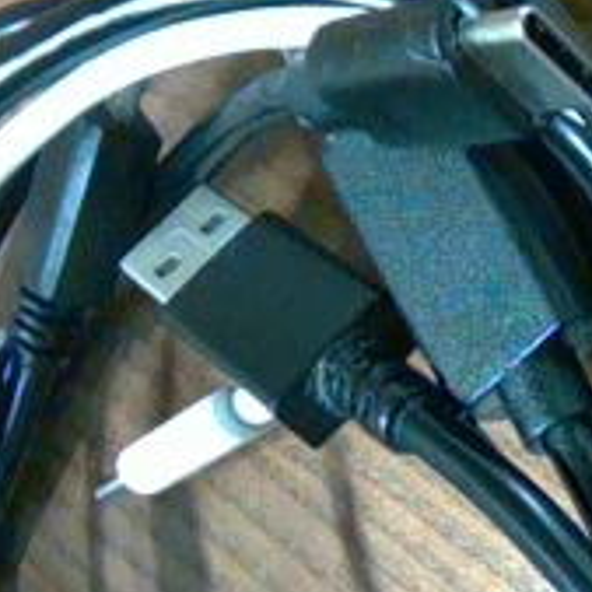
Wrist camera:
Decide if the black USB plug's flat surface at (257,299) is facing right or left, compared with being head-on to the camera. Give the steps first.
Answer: Normal (right, down, forward): x=-0.50, y=-0.53, z=-0.68
Result: Left.
